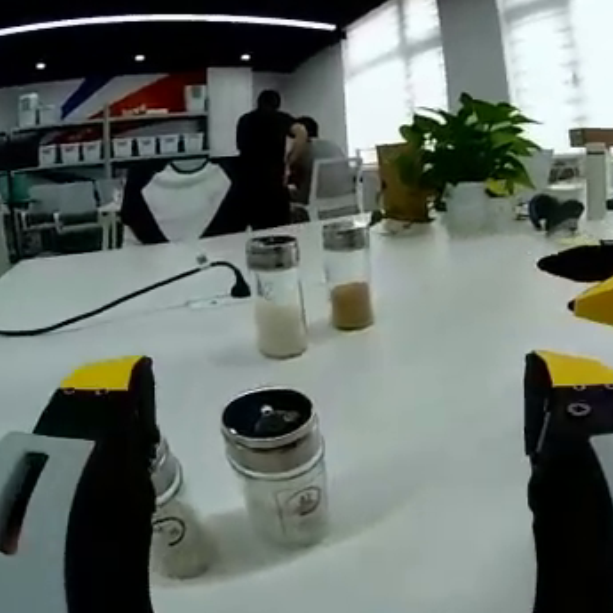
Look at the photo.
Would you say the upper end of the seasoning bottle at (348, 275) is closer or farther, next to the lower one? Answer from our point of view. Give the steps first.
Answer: Ends: upper (343, 220); lower (352, 329)
Axis, lower to upper (right, down, forward): (-0.10, -0.92, -0.37)
Result: closer
